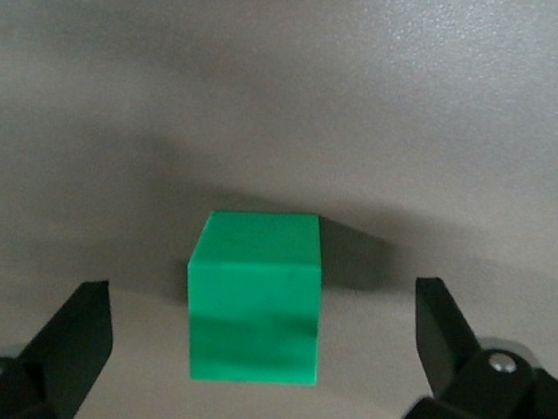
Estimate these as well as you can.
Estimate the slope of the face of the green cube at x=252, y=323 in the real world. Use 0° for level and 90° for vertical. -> 4 deg
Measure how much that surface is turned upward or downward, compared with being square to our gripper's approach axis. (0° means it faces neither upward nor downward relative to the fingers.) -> 1 deg down
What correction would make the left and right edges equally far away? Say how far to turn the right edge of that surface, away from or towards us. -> Turn it 6 deg away from us
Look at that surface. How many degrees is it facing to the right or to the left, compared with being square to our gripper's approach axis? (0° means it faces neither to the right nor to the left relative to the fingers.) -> 2 deg left
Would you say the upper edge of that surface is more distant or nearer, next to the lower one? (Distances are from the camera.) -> Nearer
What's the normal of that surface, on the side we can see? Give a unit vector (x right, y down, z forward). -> [-0.05, 0.33, -0.94]
